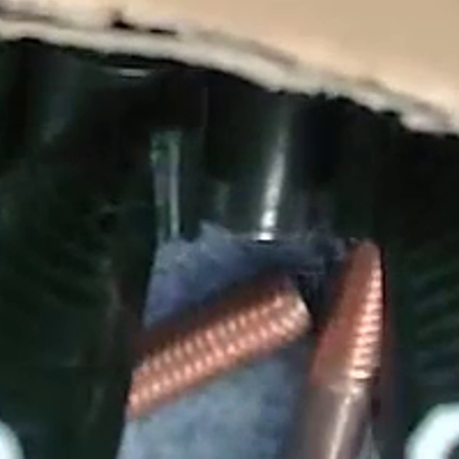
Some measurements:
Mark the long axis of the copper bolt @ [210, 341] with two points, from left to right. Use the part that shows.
[118, 389] and [299, 295]
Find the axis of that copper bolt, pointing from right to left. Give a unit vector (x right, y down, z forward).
x=-0.86, y=0.42, z=0.28
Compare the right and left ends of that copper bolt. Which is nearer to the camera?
Right.
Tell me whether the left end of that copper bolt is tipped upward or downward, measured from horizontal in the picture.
Down.
